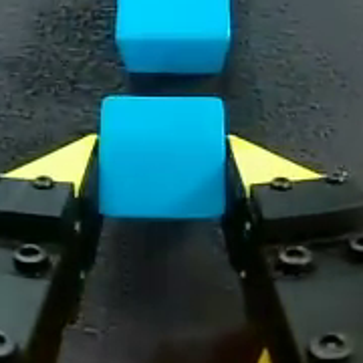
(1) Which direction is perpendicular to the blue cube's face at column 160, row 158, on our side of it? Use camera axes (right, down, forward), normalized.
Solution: [0.04, 0.02, -1.00]
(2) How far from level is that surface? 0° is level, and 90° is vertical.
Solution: 5°
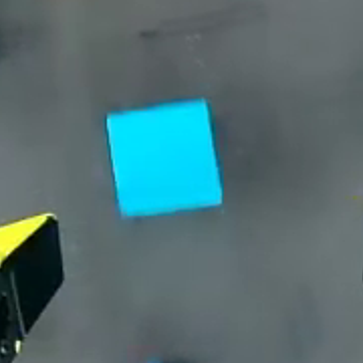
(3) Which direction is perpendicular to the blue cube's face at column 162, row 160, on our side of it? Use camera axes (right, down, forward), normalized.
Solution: [-0.07, 0.07, -0.99]
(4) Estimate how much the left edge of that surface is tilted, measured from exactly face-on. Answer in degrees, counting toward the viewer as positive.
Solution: -7
